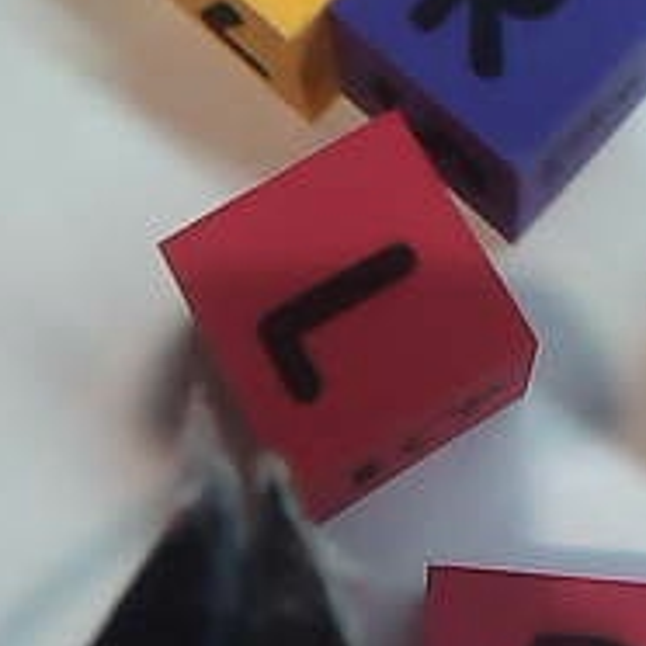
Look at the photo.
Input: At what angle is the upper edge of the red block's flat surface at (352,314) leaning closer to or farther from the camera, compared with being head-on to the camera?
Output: 12° farther from the camera.
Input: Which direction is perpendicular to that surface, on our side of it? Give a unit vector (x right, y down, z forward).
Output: x=-0.08, y=-0.20, z=-0.98
